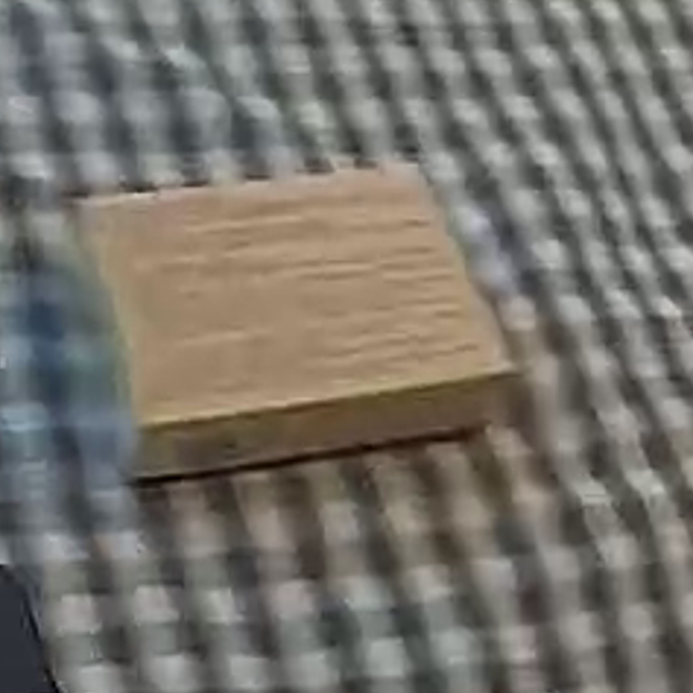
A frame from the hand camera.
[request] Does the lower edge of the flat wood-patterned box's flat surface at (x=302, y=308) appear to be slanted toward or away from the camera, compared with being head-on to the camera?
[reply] toward the camera
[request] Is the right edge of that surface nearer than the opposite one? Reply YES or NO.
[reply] NO
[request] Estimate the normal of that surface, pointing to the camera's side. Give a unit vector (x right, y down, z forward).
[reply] (0.27, -0.53, -0.81)
